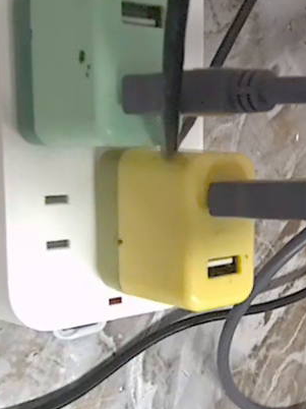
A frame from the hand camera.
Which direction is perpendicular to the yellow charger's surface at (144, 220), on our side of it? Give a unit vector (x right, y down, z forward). (-0.78, 0.05, -0.62)
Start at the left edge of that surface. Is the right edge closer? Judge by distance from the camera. yes
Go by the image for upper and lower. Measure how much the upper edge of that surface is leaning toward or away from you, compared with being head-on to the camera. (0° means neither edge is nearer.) 6 deg toward
